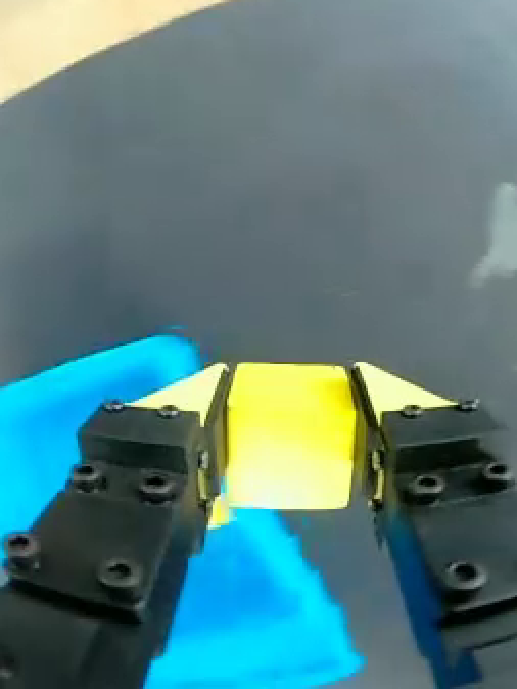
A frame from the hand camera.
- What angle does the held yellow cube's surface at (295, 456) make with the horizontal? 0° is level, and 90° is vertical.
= 14°
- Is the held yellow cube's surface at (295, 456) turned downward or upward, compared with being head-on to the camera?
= Down
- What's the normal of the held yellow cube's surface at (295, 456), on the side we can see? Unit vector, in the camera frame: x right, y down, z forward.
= [-0.11, 0.27, -0.96]
